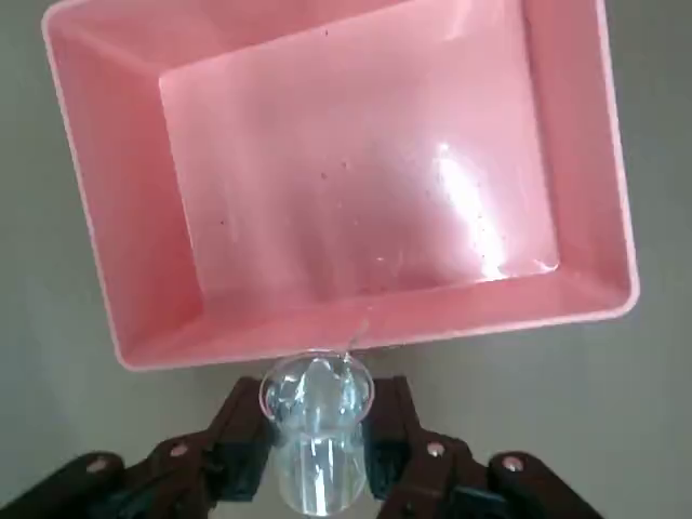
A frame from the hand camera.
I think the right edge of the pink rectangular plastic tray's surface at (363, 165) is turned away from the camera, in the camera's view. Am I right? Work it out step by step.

Normal (right, down, forward): x=-0.20, y=0.11, z=-0.97
Result: no

